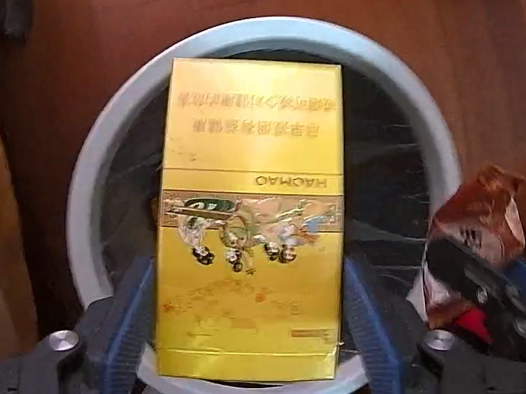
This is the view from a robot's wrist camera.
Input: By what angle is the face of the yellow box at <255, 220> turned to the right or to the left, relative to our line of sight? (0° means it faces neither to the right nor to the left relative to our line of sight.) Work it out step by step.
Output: Normal (right, down, forward): x=0.07, y=-0.14, z=-0.99
Result: 3° right.
